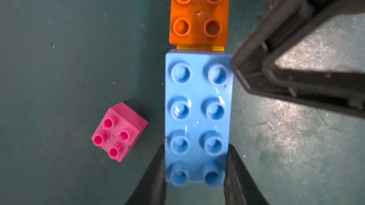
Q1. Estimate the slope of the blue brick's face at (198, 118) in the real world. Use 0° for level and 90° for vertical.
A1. 7 degrees

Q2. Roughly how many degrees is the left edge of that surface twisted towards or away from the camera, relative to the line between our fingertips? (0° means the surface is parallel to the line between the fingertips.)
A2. 0 degrees

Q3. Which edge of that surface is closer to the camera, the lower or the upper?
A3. Upper

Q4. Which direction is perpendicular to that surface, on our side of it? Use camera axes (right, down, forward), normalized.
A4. (-0.08, 0.32, -0.94)

